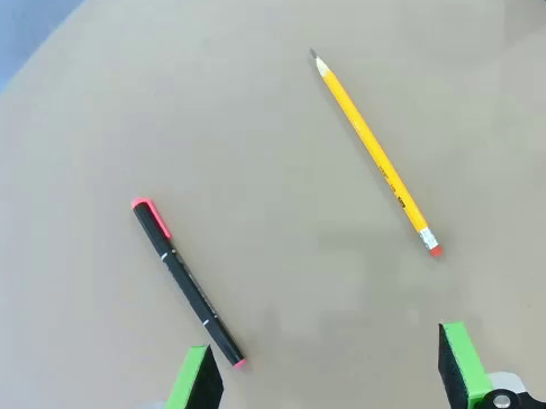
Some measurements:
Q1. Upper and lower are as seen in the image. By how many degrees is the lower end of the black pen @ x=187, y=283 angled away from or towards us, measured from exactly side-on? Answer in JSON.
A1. {"direction": "towards", "degrees": 15}

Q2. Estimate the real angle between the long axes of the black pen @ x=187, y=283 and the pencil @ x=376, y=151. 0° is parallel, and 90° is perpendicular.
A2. 7°

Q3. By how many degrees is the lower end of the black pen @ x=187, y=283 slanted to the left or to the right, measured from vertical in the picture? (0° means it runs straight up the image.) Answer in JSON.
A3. {"direction": "right", "degrees": 32}

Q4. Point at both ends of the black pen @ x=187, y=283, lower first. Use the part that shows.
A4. x=241, y=365 and x=137, y=198

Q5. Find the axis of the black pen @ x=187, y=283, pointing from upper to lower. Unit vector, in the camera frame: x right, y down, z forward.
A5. [0.56, 0.78, -0.28]

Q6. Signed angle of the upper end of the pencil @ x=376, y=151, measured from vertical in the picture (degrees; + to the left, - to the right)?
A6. 32

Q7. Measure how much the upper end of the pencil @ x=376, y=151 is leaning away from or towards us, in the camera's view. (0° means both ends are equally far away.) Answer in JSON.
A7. {"direction": "away", "degrees": 16}

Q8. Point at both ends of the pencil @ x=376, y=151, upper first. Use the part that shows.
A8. x=310, y=49 and x=438, y=256

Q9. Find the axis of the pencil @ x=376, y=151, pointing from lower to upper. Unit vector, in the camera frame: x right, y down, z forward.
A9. [-0.45, -0.85, 0.27]

